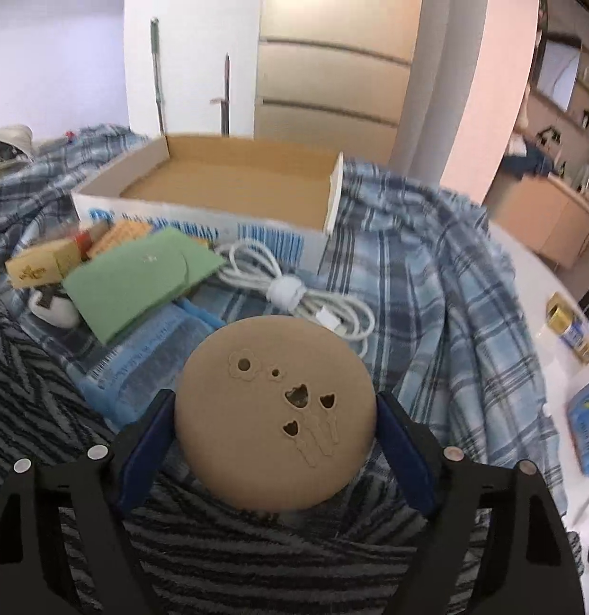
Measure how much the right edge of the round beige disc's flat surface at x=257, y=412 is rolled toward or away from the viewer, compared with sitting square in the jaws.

0°

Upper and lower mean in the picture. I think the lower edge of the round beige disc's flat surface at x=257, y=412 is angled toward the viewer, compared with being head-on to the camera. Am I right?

yes

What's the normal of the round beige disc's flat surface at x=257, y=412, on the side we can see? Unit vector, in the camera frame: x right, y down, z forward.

(0.07, -0.52, -0.85)

